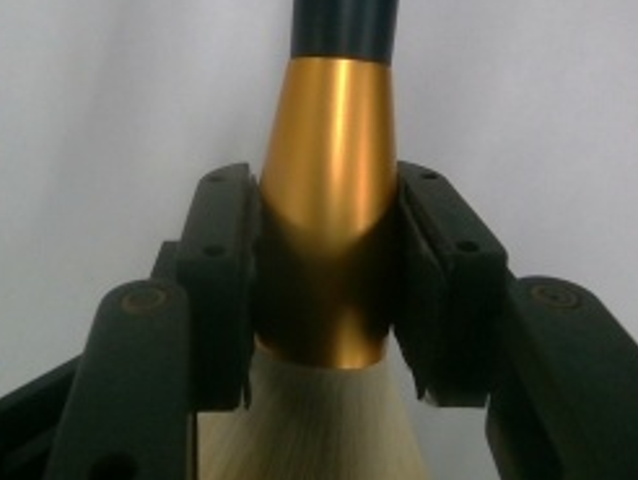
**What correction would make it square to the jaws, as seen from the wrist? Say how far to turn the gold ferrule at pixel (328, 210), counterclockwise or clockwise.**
Turn it counterclockwise by 4 degrees.

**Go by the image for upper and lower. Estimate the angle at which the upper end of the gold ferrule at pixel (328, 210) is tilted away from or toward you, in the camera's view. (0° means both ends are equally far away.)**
Toward me by 6 degrees.

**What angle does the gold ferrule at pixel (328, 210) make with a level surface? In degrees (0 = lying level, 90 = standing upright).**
5 degrees.

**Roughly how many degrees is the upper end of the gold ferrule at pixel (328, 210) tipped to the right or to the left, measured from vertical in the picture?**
To the right by 4 degrees.

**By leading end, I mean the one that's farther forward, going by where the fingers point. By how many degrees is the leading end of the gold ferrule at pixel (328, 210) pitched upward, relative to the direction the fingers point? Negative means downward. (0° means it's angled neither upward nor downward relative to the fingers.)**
75

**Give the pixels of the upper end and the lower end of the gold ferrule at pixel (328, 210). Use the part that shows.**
(340, 58) and (316, 365)

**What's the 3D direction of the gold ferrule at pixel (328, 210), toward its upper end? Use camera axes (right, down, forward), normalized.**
x=0.08, y=-0.99, z=-0.15

